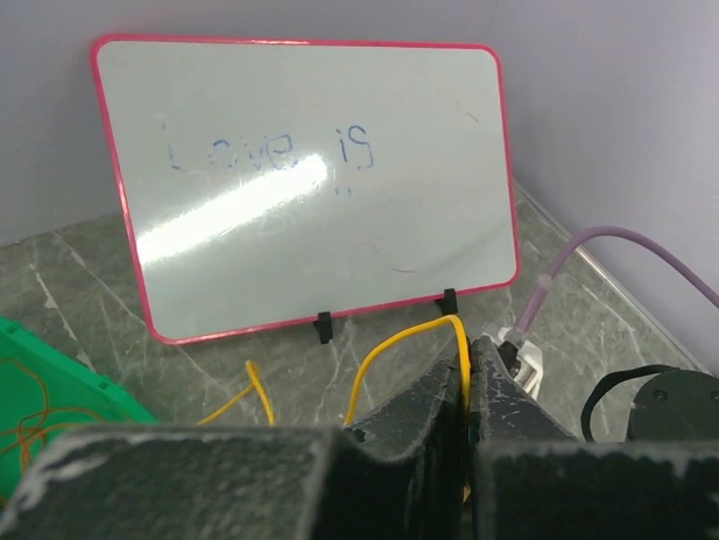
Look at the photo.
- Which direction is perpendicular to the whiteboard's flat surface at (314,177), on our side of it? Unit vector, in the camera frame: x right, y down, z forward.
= [0.17, 0.08, -0.98]
